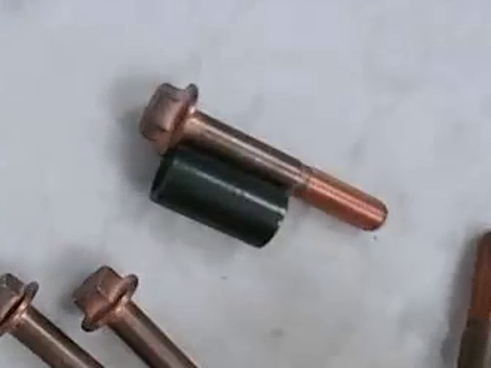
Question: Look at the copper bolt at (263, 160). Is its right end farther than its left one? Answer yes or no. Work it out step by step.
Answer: Ends: right (384, 221); left (149, 102)
Axis, left to right (right, down, forward): [0.83, 0.44, 0.34]
Result: yes

